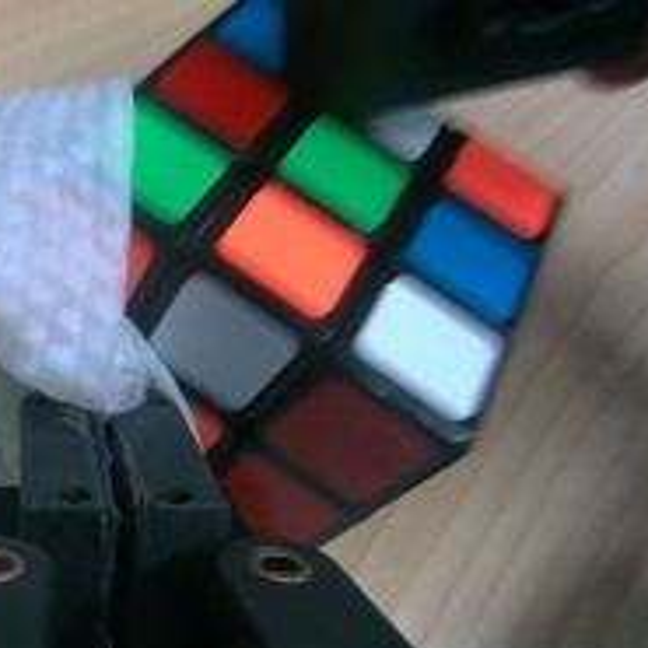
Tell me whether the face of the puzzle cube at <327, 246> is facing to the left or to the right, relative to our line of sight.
right
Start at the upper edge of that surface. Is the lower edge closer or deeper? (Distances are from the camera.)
closer
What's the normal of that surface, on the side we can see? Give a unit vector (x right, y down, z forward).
[0.47, -0.56, -0.68]
